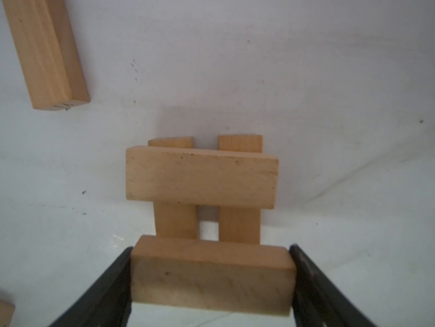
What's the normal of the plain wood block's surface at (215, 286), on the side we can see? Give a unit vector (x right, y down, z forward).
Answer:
x=0.02, y=0.22, z=-0.97
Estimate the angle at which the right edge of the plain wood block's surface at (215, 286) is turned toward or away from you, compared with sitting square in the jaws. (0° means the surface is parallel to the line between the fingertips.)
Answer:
2° toward
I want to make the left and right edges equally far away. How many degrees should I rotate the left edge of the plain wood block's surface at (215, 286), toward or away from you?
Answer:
0°
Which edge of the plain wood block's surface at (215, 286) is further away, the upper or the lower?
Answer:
Lower
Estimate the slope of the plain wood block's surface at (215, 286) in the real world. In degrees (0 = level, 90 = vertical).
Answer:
2°
